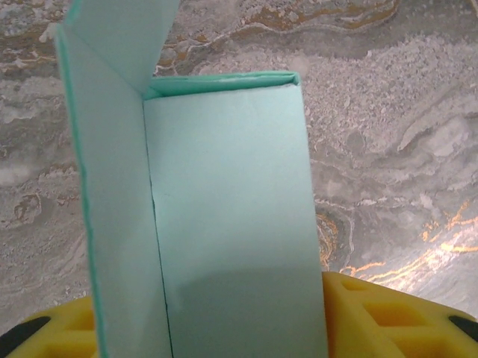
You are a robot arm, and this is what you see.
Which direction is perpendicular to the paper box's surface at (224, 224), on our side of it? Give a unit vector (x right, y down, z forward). [0.01, 0.02, -1.00]
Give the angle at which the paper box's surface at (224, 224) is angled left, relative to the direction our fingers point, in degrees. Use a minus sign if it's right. -2
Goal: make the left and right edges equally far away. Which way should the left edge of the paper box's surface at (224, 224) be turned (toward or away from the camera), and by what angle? Turn it 2 deg toward the camera.
